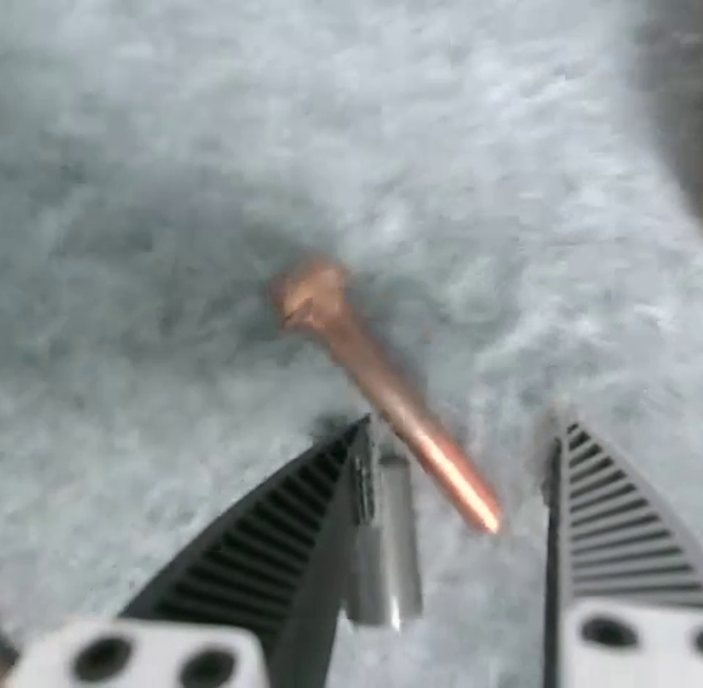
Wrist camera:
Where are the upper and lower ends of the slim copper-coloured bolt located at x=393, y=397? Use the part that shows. x=290, y=270 and x=500, y=528
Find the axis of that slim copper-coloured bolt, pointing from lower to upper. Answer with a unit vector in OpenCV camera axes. [-0.63, -0.77, -0.11]
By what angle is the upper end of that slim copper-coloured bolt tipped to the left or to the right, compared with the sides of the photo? 39 degrees left
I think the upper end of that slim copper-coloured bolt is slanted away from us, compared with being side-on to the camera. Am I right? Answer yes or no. no
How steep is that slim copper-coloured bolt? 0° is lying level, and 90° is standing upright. 4 degrees
